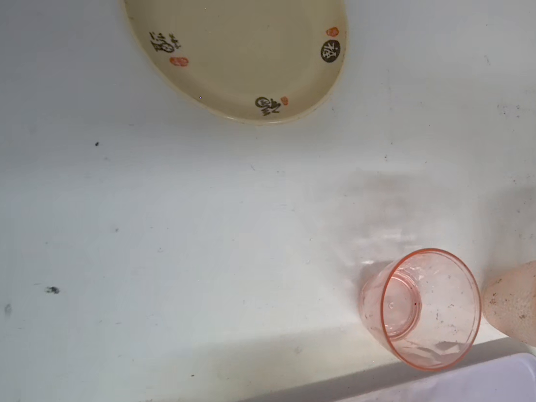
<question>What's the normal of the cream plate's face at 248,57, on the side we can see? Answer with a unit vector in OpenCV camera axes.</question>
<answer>[0.03, -0.27, -0.96]</answer>
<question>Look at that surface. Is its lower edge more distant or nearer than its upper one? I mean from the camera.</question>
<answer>nearer</answer>
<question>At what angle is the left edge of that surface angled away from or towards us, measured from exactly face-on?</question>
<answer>towards by 2 degrees</answer>
